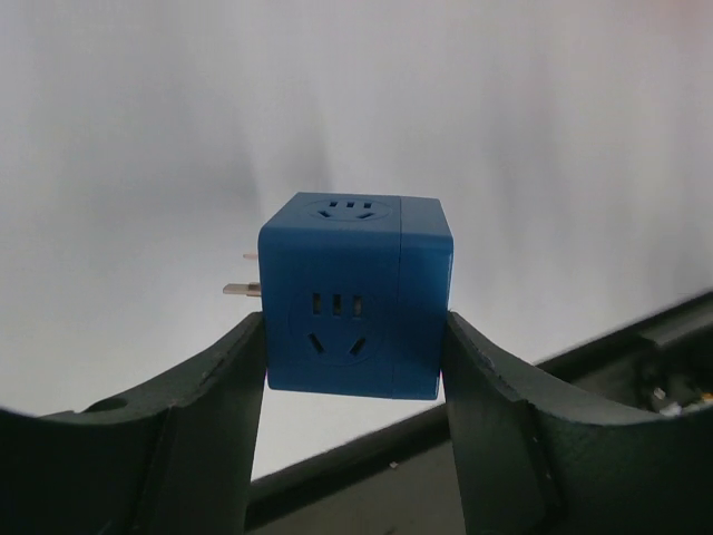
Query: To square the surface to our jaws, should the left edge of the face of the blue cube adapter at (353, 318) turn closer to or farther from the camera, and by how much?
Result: Turn it closer to the camera by 1°
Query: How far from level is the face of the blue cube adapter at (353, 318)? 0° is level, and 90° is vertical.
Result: 24°
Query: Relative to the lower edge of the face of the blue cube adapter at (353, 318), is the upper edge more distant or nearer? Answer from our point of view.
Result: Nearer
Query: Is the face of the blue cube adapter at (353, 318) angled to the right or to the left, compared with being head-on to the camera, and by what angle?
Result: Left by 2°
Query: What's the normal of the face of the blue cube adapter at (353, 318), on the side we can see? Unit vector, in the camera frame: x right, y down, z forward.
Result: [-0.03, 0.34, -0.94]
